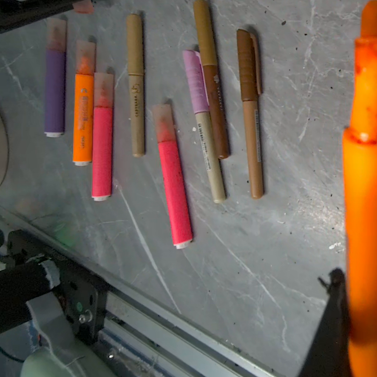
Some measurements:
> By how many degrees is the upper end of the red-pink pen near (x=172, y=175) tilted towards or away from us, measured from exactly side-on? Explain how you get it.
Ends: upper (x=161, y=104); lower (x=184, y=247)
Axis, lower to upper (right, down, forward): (-0.20, -0.98, 0.00)
Result: 3° away from us
